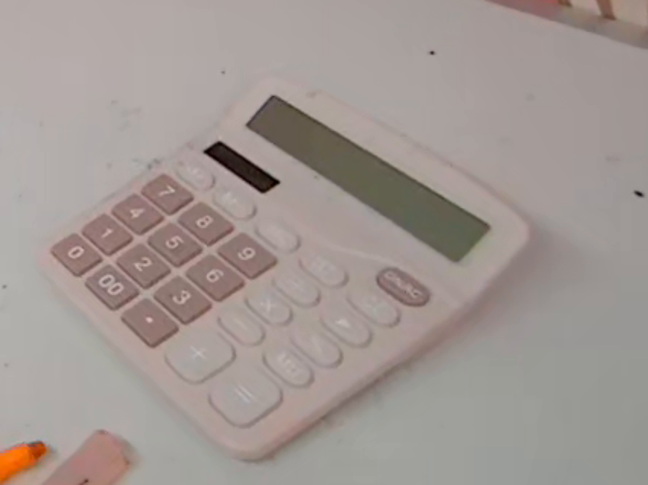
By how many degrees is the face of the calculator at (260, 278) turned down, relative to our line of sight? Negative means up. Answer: -36
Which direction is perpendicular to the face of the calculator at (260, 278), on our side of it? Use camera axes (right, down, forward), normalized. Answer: [0.03, -0.62, -0.79]
